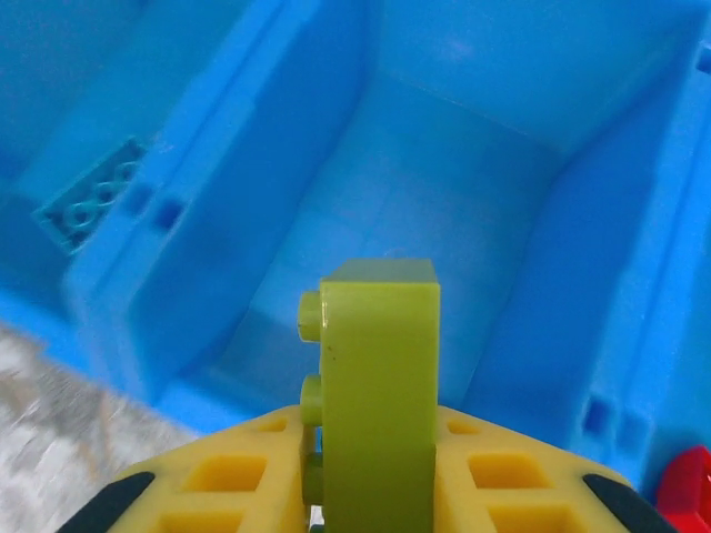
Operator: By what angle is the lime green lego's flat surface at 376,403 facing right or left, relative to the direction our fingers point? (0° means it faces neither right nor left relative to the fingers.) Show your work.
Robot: Normal (right, down, forward): x=-0.01, y=0.12, z=-0.99
Fingers: x=0.02, y=-0.43, z=0.90
Result: 1 degree right
